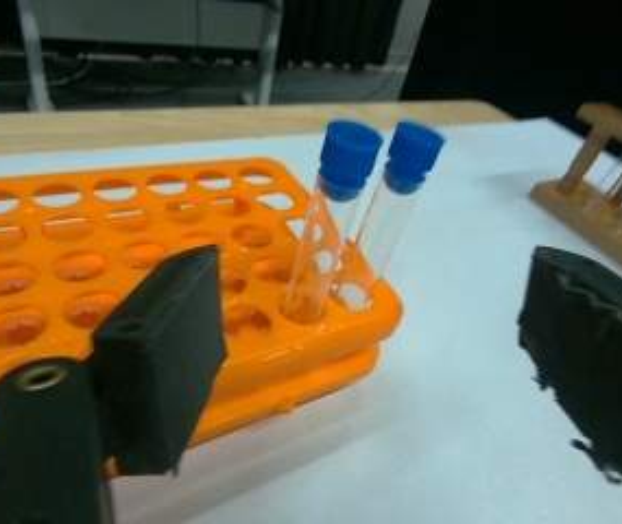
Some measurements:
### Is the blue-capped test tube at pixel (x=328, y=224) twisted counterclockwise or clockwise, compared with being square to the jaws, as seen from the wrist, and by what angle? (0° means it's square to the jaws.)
14° CW

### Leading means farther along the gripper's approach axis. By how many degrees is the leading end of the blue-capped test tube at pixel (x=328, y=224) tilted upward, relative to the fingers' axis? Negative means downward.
-67

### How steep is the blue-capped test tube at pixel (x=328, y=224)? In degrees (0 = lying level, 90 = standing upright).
88°

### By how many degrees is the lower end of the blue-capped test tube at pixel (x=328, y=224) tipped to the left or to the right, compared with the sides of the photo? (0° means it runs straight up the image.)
16° left

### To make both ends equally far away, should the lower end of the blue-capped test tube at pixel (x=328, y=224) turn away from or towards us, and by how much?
turn it 38° towards us

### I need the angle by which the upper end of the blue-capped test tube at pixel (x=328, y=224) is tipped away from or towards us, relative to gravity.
2° towards

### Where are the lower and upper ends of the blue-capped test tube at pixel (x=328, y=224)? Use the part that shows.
(x=299, y=322) and (x=358, y=122)

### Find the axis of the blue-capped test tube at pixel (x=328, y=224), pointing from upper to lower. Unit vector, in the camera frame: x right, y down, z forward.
[-0.21, 0.73, 0.66]

